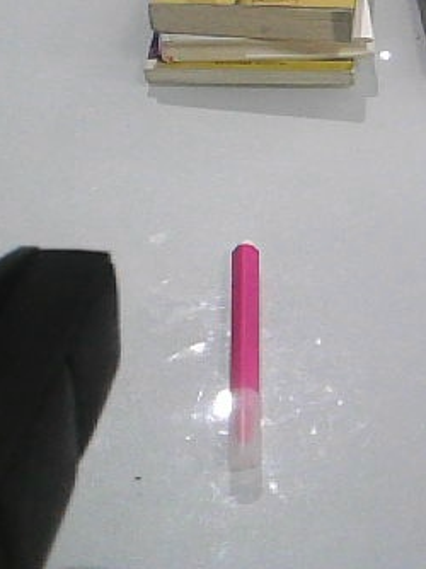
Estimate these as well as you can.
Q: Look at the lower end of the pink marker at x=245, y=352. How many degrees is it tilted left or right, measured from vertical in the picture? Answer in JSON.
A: {"direction": "none", "degrees": 0}
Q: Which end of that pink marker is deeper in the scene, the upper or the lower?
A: The upper end
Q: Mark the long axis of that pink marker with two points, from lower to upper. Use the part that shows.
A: x=245, y=468 and x=245, y=244
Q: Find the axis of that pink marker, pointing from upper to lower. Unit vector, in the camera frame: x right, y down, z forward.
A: (-0.01, 0.87, -0.49)
